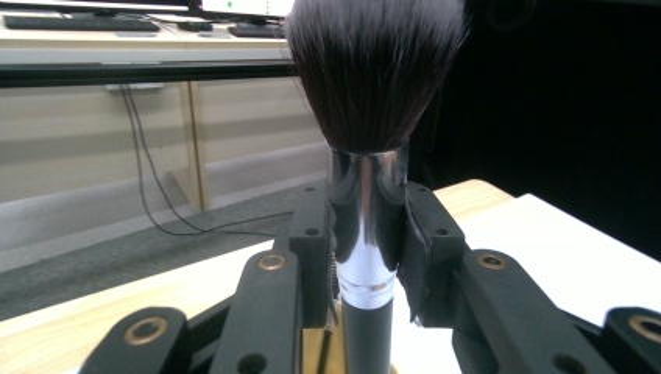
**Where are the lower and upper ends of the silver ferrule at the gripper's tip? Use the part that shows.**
x=367, y=309 and x=367, y=145

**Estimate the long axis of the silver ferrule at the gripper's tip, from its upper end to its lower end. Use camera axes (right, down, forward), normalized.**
x=0.04, y=0.92, z=0.38

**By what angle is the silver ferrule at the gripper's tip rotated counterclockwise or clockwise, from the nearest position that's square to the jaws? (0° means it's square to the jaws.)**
3° counterclockwise

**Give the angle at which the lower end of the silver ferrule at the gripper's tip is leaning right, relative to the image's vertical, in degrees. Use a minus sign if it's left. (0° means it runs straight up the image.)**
0

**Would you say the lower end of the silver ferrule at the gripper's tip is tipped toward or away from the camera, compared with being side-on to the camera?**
away

